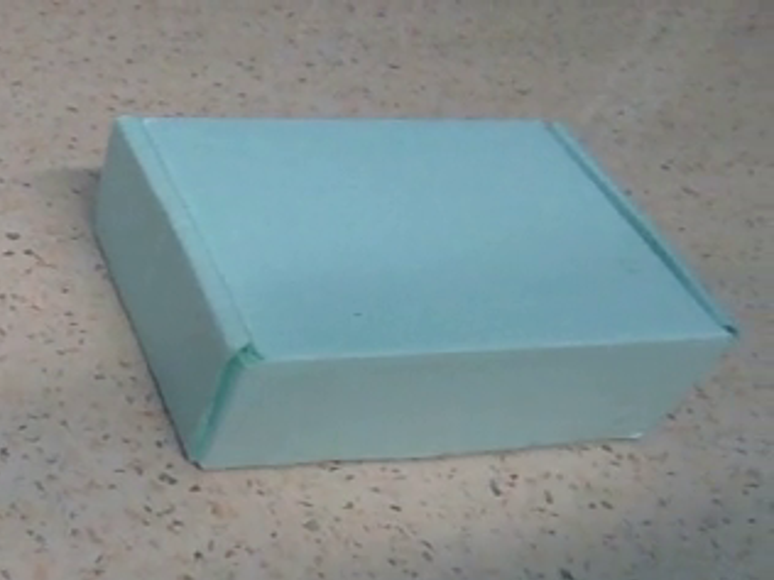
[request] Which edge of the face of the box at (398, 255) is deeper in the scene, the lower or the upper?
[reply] upper
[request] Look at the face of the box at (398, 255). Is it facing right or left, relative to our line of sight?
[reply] right
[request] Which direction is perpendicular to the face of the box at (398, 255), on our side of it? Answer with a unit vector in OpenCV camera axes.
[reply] (0.39, -0.74, -0.54)
